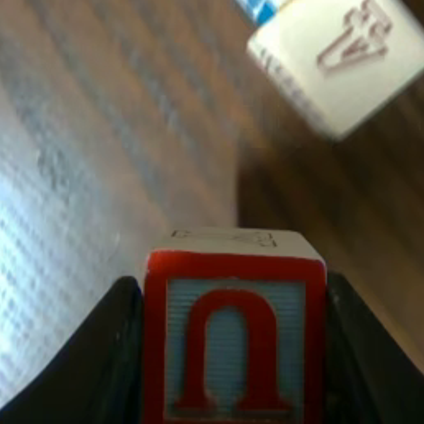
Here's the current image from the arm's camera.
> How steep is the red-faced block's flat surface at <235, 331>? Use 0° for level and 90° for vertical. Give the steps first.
Normal (right, down, forward): (0.05, -0.01, -1.00)
Up: (0.01, 0.21, -0.98)
Result: 13 degrees
